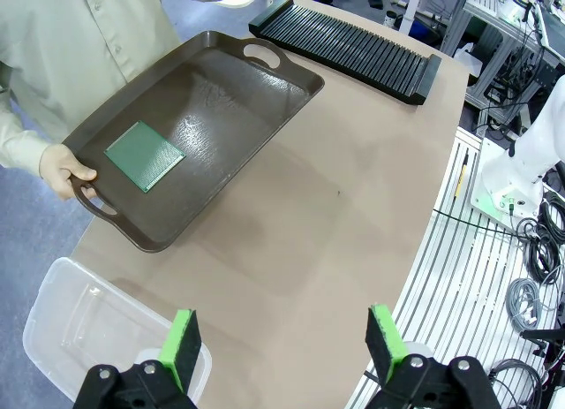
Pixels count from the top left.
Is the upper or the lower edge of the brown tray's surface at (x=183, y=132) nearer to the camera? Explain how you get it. Normal (right, down, forward): [0.02, -0.43, -0.90]
Result: lower
